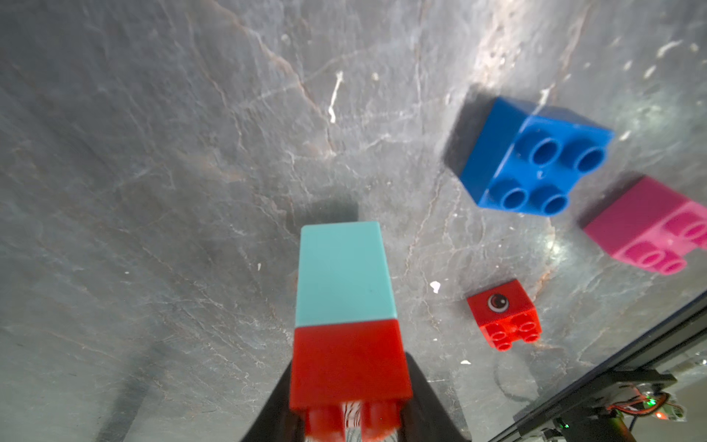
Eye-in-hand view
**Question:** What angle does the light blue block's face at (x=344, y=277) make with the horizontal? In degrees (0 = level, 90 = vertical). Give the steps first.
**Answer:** Normal (right, down, forward): (-0.01, -0.67, -0.74)
Up: (0.04, 0.63, -0.77)
Result: 82°.

